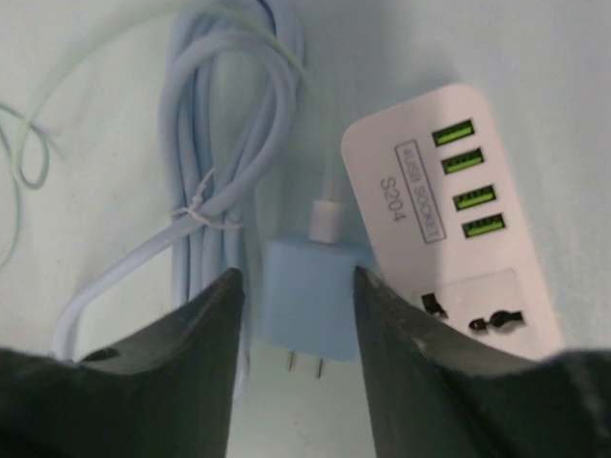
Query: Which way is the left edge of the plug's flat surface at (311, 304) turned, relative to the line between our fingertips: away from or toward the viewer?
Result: Away from the viewer
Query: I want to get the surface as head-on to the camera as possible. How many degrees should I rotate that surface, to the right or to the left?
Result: Turn it to the right by 11 deg
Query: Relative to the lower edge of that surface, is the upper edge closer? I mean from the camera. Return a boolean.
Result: True
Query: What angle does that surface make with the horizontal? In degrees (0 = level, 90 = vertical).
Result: 6 deg
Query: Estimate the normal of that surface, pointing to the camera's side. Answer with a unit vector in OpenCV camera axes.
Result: x=-0.19, y=0.15, z=-0.97
